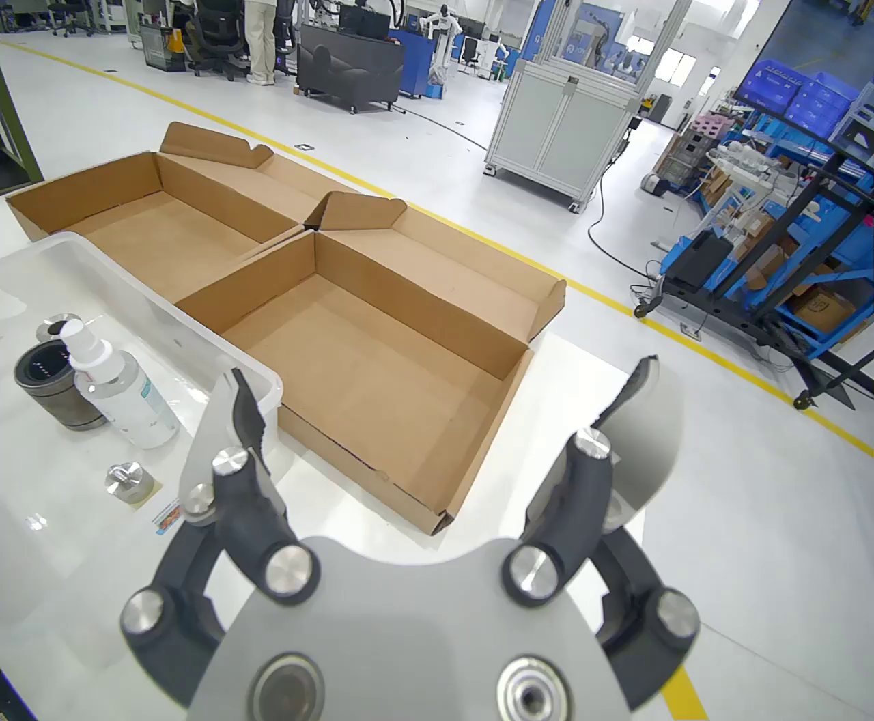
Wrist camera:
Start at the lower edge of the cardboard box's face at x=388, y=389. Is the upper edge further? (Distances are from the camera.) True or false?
true
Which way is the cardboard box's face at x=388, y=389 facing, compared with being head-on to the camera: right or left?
right
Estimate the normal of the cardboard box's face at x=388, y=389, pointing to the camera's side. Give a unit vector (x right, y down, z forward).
x=0.23, y=-0.62, z=-0.75
